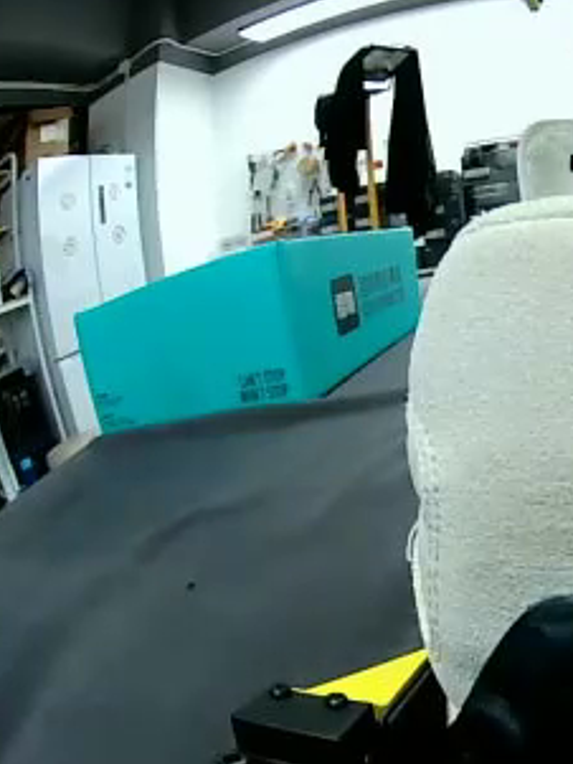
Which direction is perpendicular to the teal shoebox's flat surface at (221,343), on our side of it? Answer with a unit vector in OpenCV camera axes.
(-0.49, 0.29, -0.82)
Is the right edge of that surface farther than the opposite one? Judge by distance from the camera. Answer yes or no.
no
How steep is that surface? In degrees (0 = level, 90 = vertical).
90°
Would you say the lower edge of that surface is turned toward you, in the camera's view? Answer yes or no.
no
